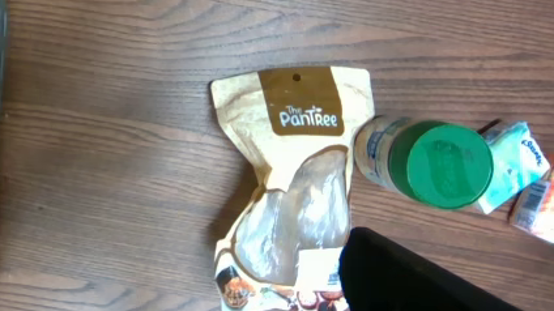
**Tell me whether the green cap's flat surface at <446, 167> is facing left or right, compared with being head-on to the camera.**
right

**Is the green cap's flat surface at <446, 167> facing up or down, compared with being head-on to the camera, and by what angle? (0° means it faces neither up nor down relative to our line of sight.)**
12 deg down

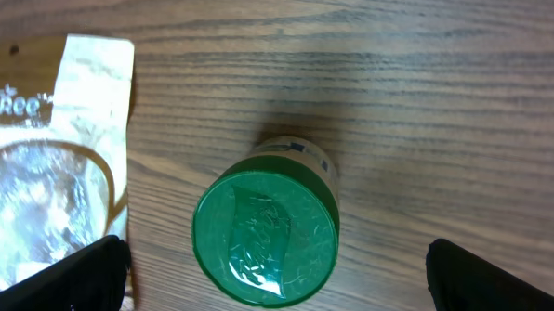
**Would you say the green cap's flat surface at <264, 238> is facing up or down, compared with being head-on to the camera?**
down

